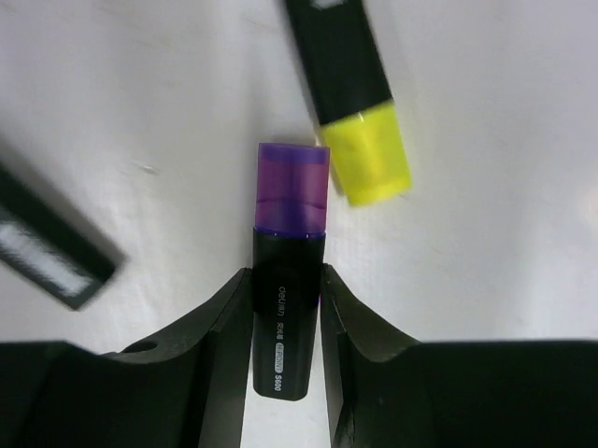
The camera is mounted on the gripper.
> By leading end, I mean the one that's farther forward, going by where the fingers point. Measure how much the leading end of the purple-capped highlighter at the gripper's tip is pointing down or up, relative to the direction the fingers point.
53 degrees up.
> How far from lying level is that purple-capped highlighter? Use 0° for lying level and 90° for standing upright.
3 degrees.
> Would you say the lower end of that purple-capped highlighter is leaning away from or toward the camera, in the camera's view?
Away.
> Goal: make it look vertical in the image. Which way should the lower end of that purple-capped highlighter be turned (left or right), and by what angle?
Turn it 3 degrees right.
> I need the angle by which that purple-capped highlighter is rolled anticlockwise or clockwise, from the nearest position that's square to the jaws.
5 degrees clockwise.
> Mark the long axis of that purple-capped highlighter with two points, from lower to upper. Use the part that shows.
(280,399) and (294,145)
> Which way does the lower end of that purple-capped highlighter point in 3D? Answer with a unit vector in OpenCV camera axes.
x=-0.06, y=0.97, z=0.22
